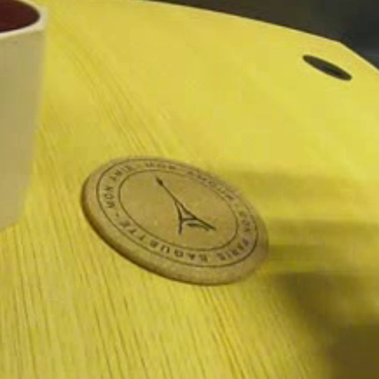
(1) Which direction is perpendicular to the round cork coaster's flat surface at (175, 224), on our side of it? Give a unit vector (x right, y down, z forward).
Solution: (0.34, -0.75, -0.57)
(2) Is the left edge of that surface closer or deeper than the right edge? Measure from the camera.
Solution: closer
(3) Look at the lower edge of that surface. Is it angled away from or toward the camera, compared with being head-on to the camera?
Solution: toward
